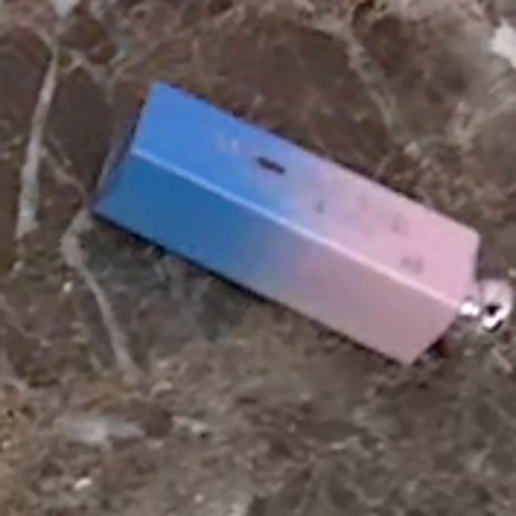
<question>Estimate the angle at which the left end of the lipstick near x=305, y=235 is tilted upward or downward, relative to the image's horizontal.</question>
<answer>upward by 26°</answer>
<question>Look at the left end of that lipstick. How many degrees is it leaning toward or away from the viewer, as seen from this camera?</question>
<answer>toward the viewer by 12°</answer>
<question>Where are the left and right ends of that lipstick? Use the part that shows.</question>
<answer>x=116, y=144 and x=504, y=330</answer>
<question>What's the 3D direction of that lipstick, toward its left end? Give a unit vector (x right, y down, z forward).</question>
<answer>x=-0.88, y=-0.43, z=-0.18</answer>
